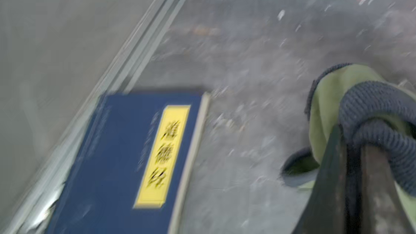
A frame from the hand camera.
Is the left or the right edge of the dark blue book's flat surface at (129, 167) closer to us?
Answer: Right.
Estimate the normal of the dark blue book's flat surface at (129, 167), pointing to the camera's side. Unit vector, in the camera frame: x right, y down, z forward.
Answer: (-0.42, -0.14, -0.90)
